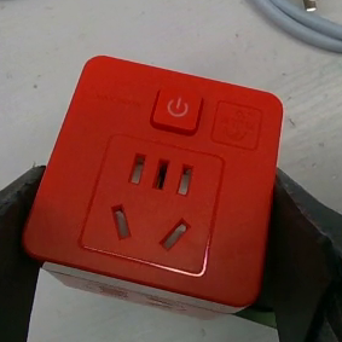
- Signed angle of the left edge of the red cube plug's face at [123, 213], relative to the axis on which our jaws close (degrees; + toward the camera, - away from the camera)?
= 1
